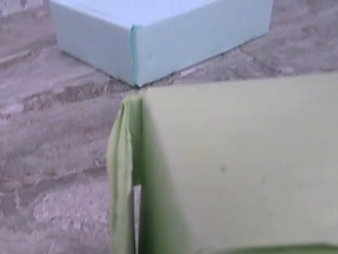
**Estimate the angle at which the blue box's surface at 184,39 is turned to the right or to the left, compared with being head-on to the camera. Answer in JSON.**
{"direction": "right", "degrees": 47}

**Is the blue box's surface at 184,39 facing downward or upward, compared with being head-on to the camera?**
Down.

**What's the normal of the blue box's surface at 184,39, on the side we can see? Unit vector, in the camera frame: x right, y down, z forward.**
[0.69, 0.35, -0.63]

